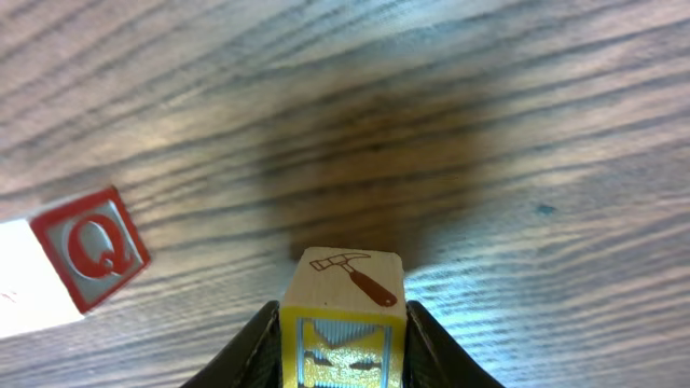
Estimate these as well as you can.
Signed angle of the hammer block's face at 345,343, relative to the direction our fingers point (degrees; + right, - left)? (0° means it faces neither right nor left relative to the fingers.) -5
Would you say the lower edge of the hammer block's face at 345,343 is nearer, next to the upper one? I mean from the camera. no
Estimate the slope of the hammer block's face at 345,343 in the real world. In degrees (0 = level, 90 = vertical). 7°
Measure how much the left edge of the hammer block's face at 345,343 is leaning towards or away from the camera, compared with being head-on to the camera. 6° away from the camera
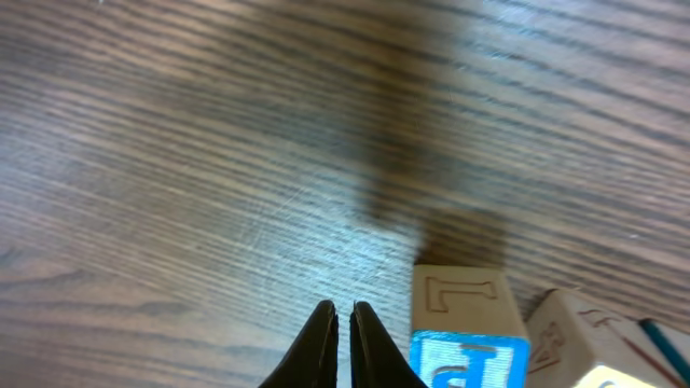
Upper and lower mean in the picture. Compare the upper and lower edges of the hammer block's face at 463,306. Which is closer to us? the lower edge
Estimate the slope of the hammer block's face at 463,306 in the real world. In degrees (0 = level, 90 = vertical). 90°
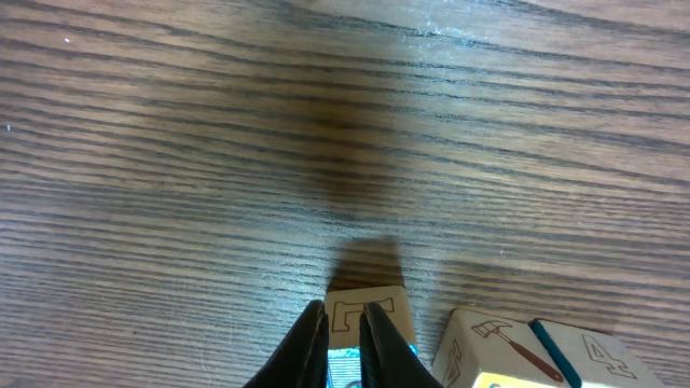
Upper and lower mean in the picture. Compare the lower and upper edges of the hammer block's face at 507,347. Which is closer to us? the lower edge
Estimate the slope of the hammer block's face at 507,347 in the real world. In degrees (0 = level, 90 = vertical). 89°
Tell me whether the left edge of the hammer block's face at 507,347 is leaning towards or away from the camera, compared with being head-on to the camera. towards the camera
